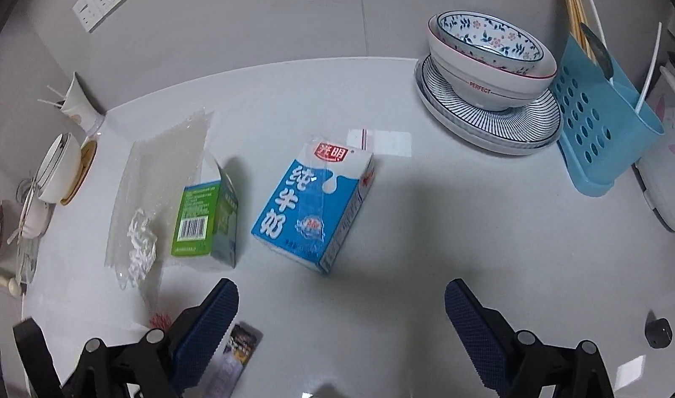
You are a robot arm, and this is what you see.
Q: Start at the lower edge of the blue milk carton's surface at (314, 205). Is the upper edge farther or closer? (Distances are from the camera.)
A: Farther
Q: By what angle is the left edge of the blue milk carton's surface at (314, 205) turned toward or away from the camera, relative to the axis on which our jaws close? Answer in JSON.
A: {"direction": "away", "degrees": 6}
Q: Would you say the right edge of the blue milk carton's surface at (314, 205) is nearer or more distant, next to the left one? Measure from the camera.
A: Nearer
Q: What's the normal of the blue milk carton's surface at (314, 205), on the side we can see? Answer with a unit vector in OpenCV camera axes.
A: (-0.13, -0.47, -0.88)
